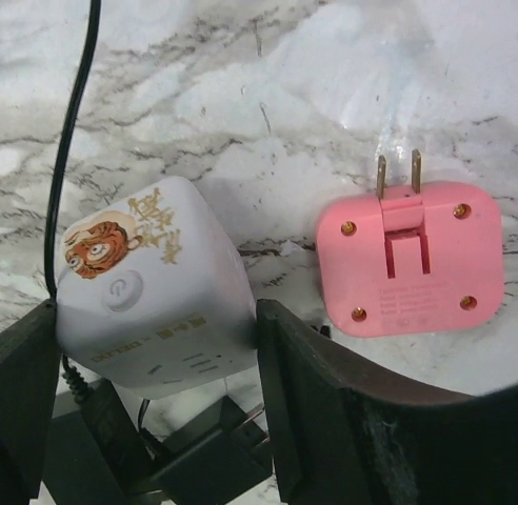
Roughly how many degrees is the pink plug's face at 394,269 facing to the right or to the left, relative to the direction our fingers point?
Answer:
14° left
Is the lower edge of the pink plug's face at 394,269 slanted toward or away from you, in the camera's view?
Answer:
away
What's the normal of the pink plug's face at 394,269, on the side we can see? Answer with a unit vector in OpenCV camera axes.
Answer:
(-0.04, 0.22, -0.98)
